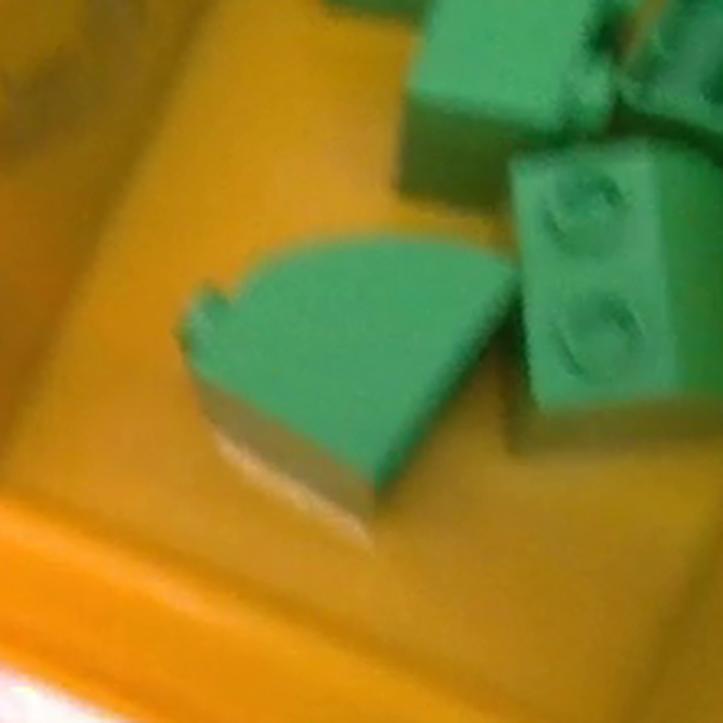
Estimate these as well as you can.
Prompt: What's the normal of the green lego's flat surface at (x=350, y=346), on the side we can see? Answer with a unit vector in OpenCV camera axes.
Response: [0.00, -0.31, -0.95]

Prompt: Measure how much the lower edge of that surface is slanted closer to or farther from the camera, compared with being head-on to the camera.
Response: 19° closer to the camera.

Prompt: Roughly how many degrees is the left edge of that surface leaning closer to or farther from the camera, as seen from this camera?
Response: 0°.

